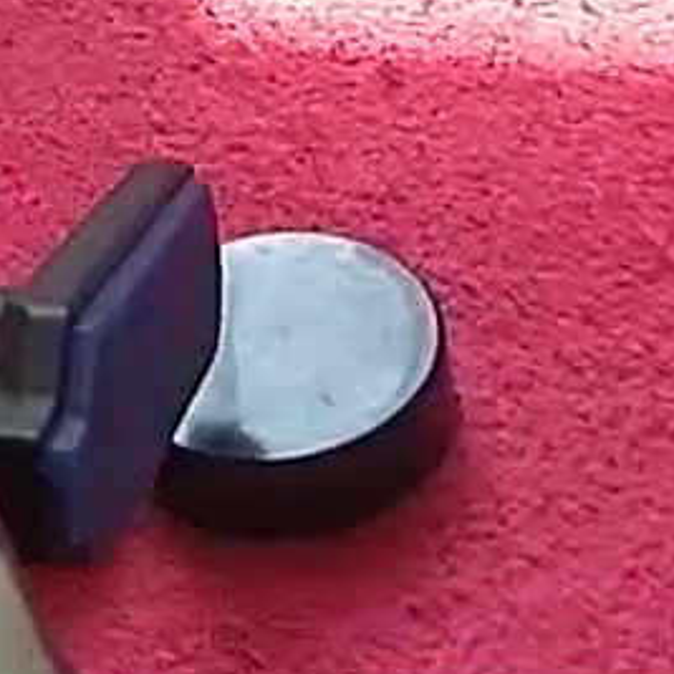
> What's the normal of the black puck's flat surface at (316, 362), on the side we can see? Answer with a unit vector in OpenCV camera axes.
[-0.09, -0.69, -0.72]
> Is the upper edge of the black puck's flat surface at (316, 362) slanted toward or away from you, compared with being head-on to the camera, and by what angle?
43 degrees away.
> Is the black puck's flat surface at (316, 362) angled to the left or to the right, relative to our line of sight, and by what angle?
8 degrees left.
